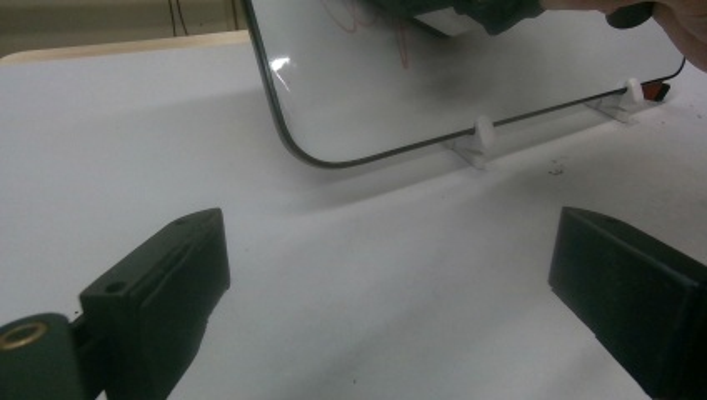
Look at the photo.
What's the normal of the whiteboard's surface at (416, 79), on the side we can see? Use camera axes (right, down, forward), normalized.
[0.39, 0.00, -0.92]
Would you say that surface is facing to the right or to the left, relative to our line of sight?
to the right
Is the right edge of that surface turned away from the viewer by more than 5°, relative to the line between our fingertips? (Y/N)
Y
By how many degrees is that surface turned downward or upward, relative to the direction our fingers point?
upward by 17°
